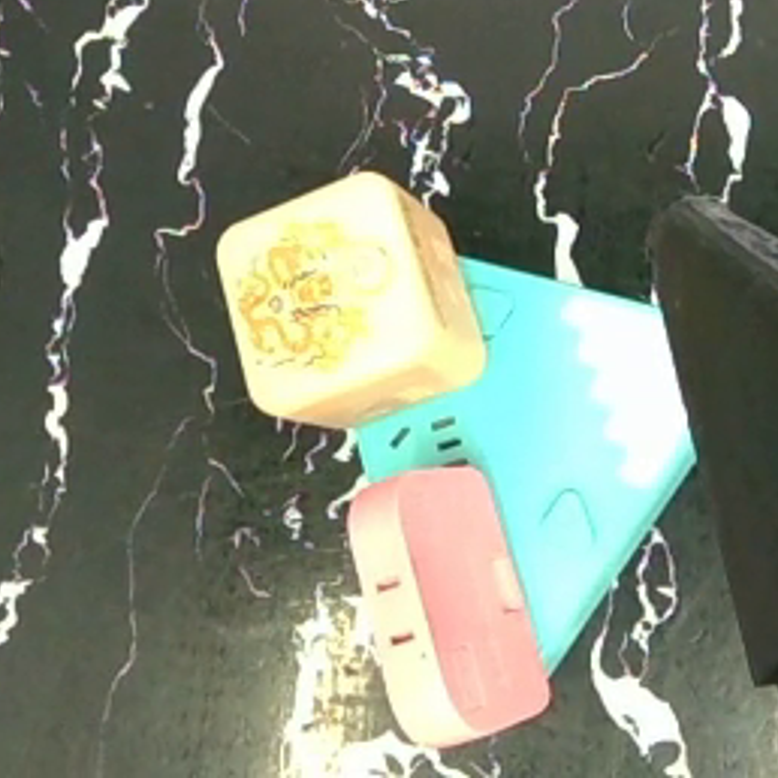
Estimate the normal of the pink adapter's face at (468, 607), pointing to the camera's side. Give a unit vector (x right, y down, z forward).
(0.80, -0.33, -0.50)
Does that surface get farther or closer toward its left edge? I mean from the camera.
closer
